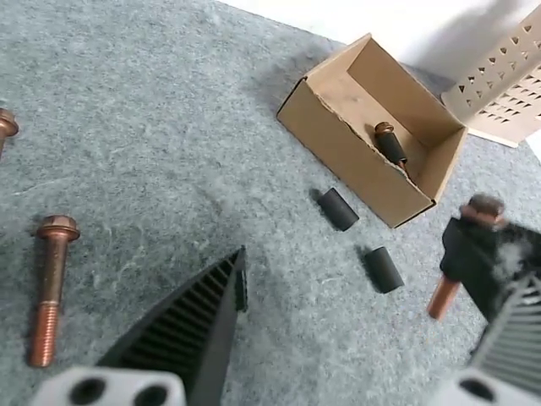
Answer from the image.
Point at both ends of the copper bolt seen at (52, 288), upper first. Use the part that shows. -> (62, 215) and (41, 366)
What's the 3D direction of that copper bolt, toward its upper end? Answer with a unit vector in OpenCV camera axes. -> [-0.09, -0.90, 0.43]
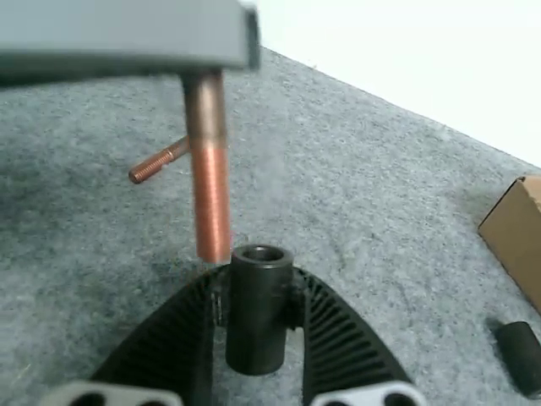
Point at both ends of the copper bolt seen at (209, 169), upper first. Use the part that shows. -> (203, 71) and (214, 263)
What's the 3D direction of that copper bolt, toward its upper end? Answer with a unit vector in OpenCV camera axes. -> [-0.02, -0.97, -0.24]
